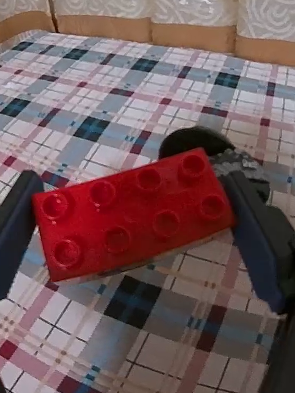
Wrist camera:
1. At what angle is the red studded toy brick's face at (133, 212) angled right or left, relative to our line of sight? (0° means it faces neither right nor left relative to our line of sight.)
0 degrees.
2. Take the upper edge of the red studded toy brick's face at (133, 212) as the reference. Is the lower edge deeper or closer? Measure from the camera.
Closer.
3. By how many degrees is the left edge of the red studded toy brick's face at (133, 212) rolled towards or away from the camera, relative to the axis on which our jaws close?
1 degree away.
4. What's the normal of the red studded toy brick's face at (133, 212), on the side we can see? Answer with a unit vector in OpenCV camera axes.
x=0.04, y=-0.36, z=-0.93
